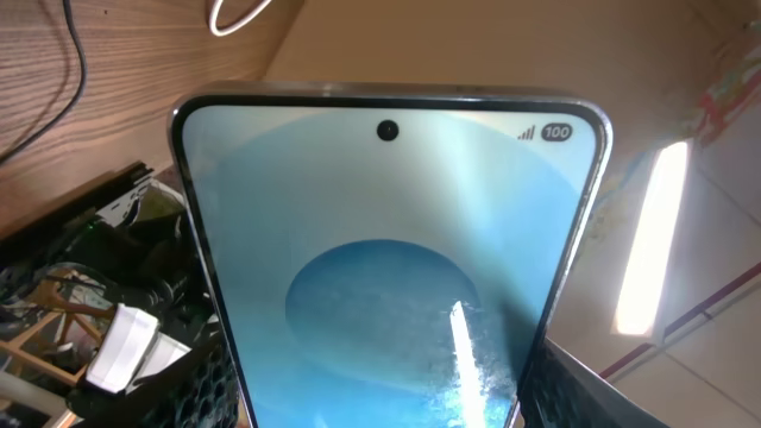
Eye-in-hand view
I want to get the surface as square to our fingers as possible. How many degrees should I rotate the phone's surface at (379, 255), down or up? Turn it up by 3 degrees.
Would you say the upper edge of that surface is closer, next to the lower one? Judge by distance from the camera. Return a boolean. True
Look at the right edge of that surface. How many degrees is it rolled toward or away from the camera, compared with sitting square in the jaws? Toward by 1 degree.
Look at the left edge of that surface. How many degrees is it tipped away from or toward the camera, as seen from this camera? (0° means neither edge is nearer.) Away by 2 degrees.
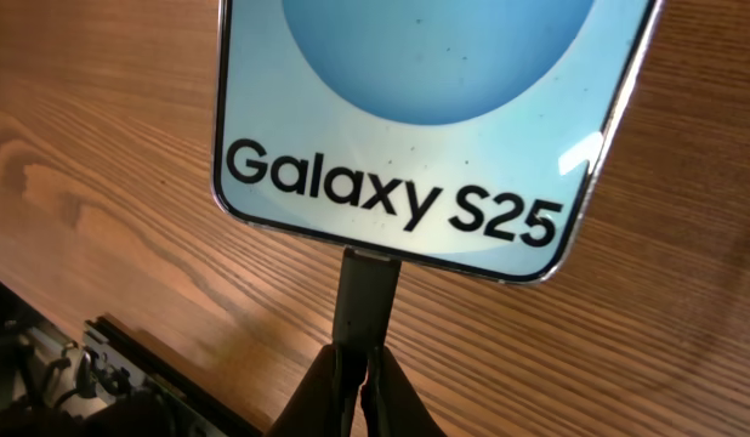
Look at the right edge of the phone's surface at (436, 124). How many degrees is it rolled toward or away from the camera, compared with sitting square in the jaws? Toward by 9 degrees.
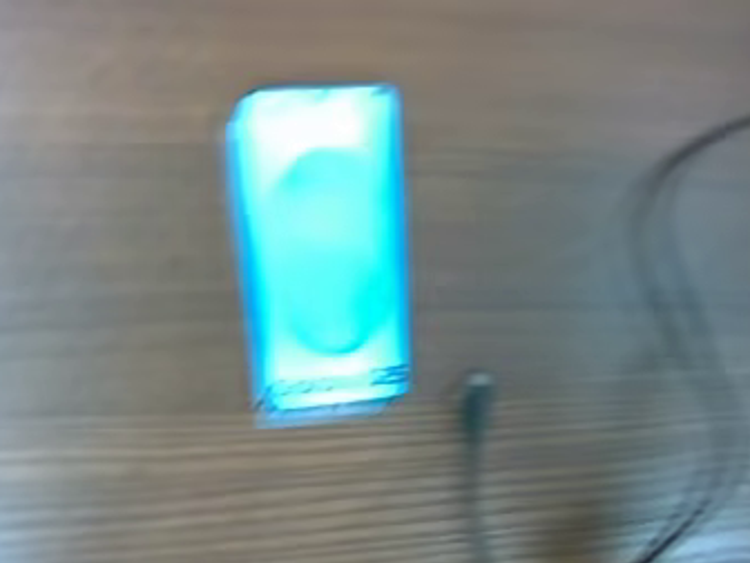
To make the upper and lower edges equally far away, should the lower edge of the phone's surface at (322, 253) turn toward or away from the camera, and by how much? Turn it toward the camera by 4 degrees.
